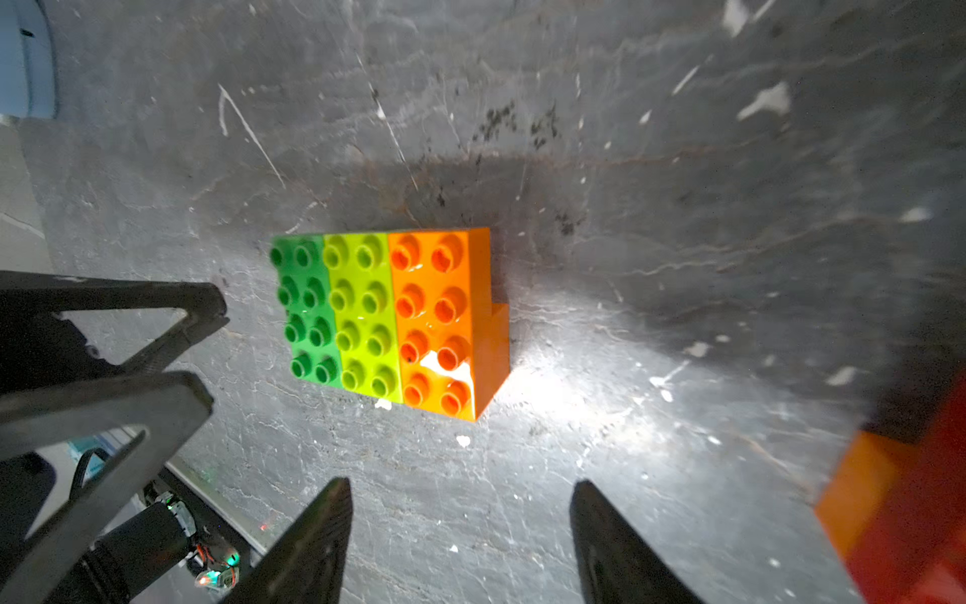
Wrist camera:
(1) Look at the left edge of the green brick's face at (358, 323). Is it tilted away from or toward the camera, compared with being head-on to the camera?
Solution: away from the camera
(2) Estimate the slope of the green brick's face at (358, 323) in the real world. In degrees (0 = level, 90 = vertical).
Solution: 2°
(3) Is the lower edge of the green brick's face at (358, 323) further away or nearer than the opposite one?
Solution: further away
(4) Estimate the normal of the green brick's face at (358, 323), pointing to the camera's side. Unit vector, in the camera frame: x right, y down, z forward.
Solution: x=-0.37, y=0.23, z=-0.90
